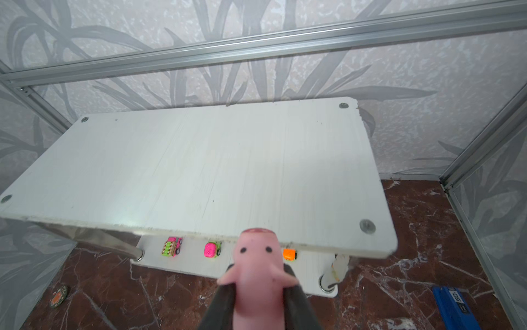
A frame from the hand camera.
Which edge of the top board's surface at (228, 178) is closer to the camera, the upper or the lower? lower
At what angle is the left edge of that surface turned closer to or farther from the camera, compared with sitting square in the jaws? 10 deg farther
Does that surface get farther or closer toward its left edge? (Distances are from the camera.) farther
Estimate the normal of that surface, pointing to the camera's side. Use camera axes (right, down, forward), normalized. [-0.14, -0.62, -0.77]
